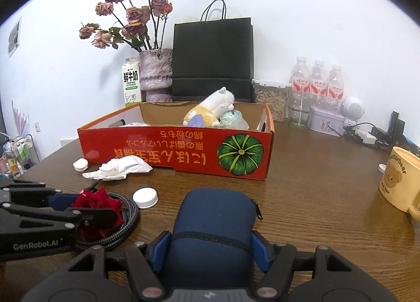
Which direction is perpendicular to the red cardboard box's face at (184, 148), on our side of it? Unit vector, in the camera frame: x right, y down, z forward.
x=-0.22, y=0.43, z=-0.87
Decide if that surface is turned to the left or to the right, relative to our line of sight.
left
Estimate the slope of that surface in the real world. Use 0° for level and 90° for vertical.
87 degrees
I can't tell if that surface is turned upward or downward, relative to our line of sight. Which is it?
down
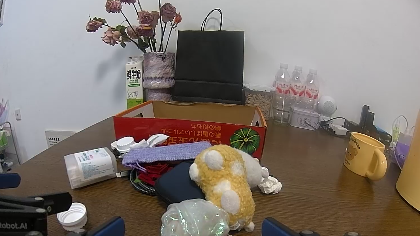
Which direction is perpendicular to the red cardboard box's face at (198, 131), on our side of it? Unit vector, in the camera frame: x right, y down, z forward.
x=-0.11, y=0.25, z=-0.96
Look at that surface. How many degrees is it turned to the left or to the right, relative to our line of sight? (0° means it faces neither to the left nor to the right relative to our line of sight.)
10 degrees left
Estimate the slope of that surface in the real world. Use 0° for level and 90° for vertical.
89 degrees
